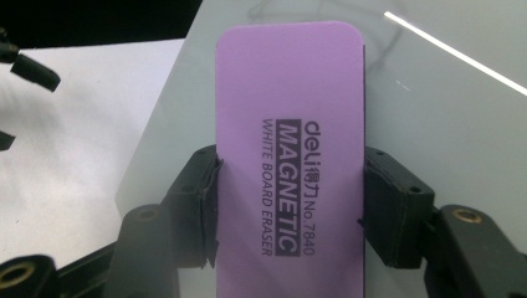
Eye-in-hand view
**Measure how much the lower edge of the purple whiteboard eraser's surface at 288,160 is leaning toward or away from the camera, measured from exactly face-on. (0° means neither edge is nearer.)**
3° away

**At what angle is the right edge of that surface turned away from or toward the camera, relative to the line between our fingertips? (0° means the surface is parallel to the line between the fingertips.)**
8° toward

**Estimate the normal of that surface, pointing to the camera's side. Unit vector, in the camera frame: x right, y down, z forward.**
[-0.13, 0.01, -0.99]

